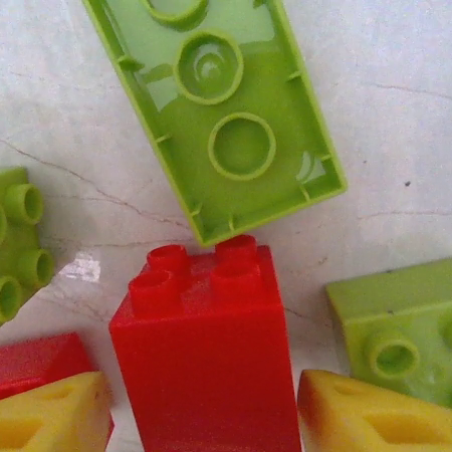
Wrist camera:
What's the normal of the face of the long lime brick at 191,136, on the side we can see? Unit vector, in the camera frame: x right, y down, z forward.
[-0.02, 0.22, -0.98]
